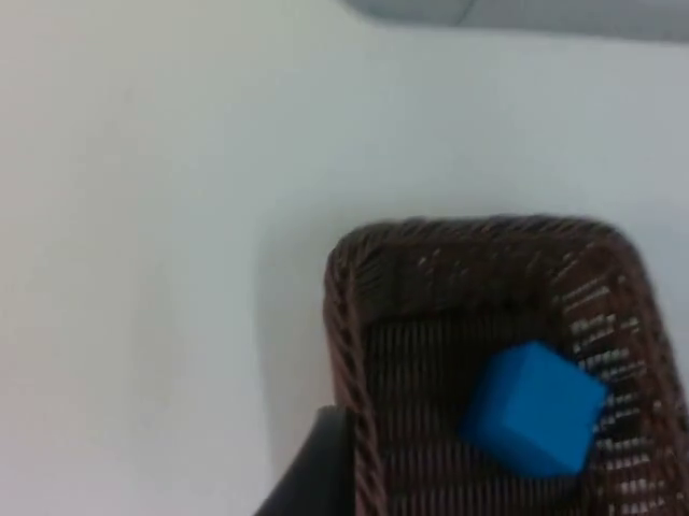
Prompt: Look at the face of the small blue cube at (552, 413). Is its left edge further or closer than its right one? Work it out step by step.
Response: Normal (right, down, forward): (0.29, -0.33, -0.90)
Result: closer

